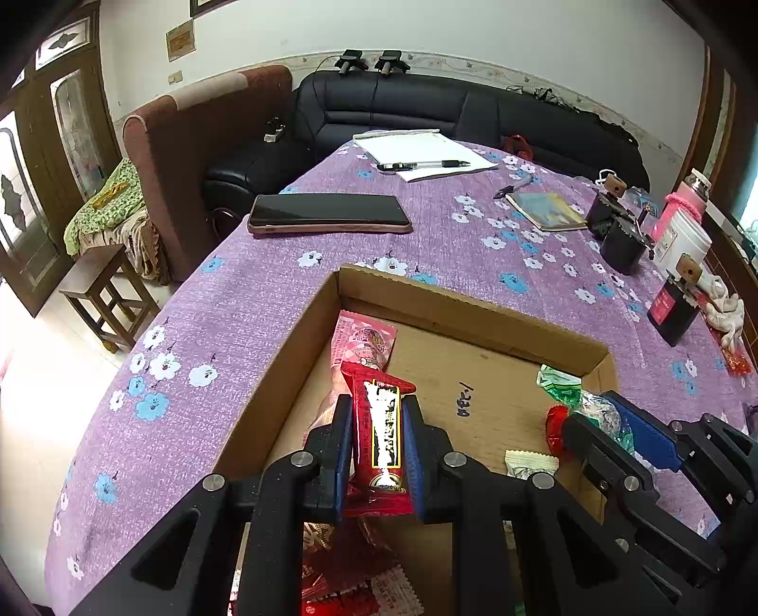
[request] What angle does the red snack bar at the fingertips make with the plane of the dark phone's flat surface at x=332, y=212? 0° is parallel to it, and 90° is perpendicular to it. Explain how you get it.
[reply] Ends: upper x=375, y=360; lower x=378, y=515
Axis, lower to upper (right, down, forward): (-0.02, -0.80, 0.60)
Other normal: (0.15, -0.66, -0.74)
Result: 5°
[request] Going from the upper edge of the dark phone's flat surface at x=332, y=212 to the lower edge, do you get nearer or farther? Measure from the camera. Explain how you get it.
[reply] Normal (right, down, forward): (0.15, -0.66, -0.74)
Result: nearer
